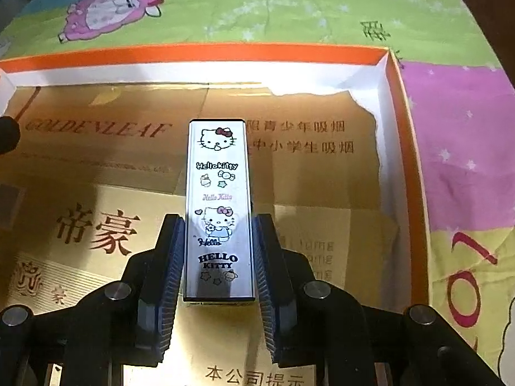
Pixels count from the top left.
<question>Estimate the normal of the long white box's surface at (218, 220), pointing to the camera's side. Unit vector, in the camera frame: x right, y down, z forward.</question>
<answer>(0.01, -0.42, -0.91)</answer>
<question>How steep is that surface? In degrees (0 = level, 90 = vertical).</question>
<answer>6°</answer>
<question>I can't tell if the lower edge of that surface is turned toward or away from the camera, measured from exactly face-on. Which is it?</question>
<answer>Toward</answer>
